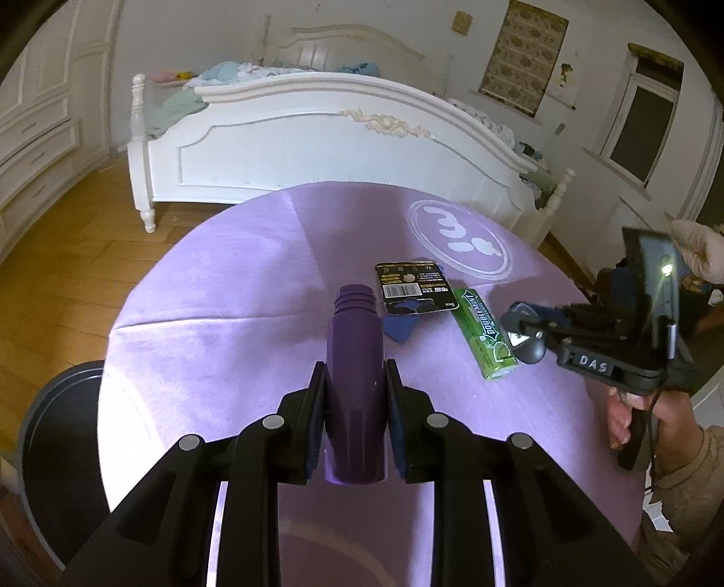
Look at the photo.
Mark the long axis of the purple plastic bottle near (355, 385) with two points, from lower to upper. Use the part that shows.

(358, 484) and (353, 284)

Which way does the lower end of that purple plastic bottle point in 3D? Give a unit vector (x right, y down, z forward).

x=0.03, y=0.88, z=-0.48

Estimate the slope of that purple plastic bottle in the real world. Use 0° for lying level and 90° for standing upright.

15°.

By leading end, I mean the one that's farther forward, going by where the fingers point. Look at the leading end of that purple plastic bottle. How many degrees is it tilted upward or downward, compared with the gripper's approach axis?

48° up.

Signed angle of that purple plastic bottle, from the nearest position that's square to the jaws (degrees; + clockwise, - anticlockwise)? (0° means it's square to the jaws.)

-2

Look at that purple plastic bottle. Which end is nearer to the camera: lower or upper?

Lower.

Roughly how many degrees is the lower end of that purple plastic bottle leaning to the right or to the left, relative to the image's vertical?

1° right.

